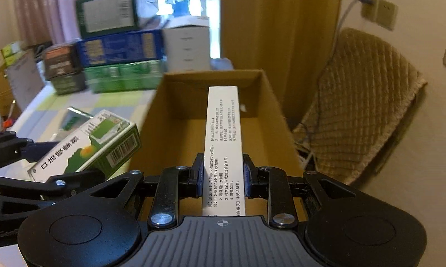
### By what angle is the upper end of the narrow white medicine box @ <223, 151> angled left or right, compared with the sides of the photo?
0 deg

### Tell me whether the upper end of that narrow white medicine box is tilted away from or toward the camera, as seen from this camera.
Away

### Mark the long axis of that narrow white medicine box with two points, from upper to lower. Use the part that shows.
<223, 86> and <223, 216>

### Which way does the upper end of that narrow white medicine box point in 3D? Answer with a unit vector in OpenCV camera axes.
[0.01, -0.78, 0.63]

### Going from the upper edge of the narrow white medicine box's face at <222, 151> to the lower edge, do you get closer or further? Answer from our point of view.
Closer

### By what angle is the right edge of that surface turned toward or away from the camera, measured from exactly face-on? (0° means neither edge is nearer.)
Toward by 1 deg

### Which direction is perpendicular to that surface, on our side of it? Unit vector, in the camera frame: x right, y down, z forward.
[-0.01, -0.63, -0.78]

